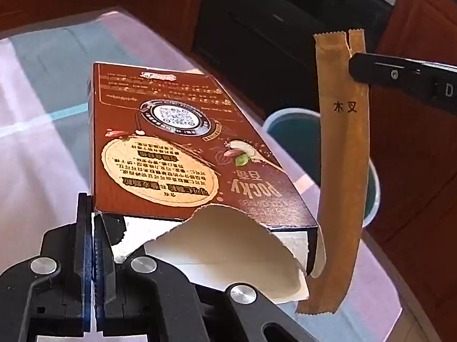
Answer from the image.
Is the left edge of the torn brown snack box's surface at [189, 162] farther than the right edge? no
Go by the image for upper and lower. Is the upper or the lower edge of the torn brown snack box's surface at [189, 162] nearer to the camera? lower
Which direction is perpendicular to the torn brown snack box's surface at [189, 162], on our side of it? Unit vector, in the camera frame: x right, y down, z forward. x=0.35, y=-0.78, z=-0.52
